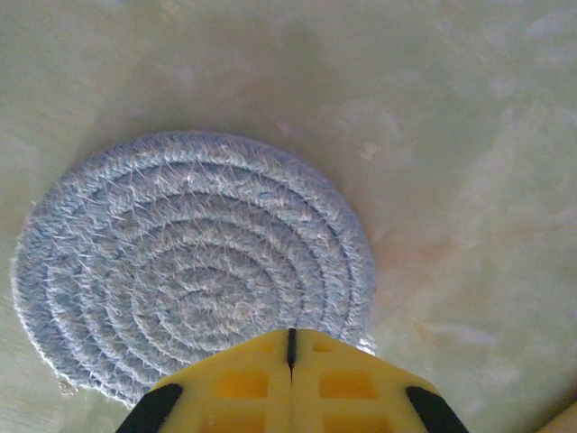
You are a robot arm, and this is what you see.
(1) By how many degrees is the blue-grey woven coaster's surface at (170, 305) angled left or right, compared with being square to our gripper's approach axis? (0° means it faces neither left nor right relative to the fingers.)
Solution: 6 deg right
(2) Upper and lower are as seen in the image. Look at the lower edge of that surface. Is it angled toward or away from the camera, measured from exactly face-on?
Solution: Away from the camera
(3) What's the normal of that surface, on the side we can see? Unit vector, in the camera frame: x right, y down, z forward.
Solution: (0.08, 0.39, -0.92)
